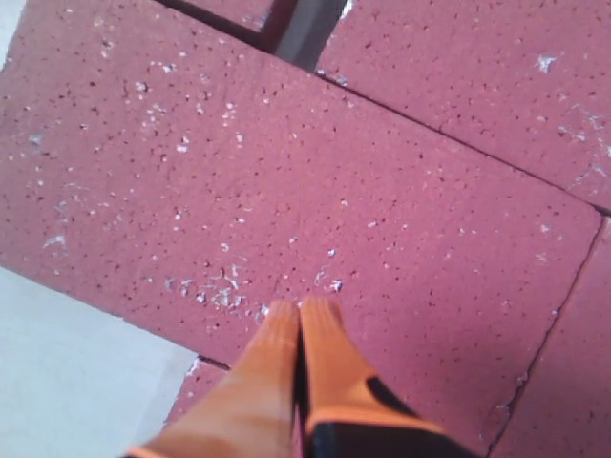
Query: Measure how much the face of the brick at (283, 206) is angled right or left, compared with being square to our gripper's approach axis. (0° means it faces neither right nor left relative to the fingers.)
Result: 2° left
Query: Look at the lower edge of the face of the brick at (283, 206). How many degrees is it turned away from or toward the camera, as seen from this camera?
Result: 4° away
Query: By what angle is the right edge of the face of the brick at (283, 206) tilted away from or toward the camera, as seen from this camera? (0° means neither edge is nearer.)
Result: 3° toward
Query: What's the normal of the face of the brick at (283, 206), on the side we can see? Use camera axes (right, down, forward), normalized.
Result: x=-0.01, y=0.11, z=-0.99
